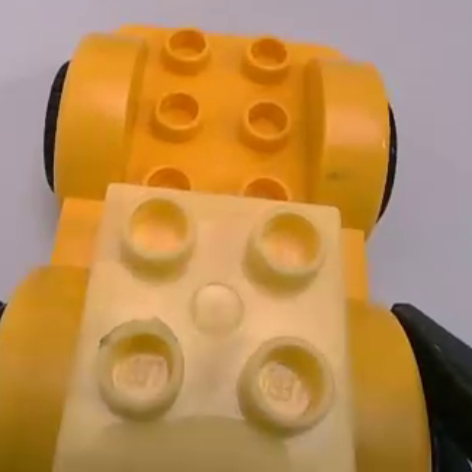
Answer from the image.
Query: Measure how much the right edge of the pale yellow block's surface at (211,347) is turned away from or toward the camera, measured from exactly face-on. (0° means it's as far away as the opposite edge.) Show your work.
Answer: Normal (right, down, forward): (0.12, -0.39, -0.91)
Result: 5 deg away
